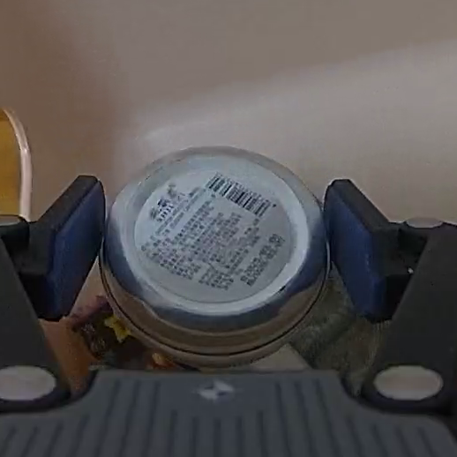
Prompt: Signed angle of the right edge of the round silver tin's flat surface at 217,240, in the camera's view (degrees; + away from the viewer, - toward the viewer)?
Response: -2

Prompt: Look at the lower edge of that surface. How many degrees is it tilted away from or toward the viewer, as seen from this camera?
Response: 28° toward

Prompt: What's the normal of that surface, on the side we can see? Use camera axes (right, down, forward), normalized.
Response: (-0.02, -0.49, -0.87)

